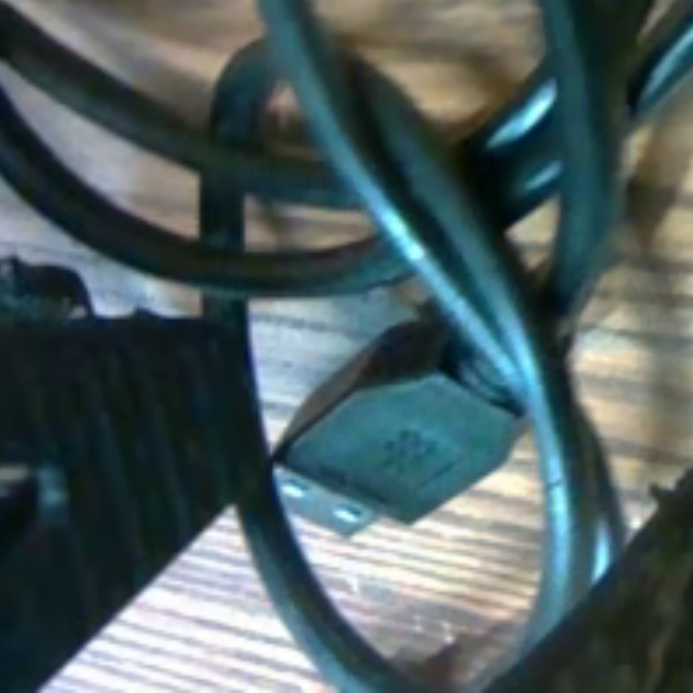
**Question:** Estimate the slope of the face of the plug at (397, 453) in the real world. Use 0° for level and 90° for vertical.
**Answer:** 25 degrees

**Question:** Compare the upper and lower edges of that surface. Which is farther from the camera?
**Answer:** lower

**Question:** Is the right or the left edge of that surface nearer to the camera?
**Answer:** right

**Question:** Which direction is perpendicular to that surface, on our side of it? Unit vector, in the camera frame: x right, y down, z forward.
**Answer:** (-0.28, 0.73, -0.62)

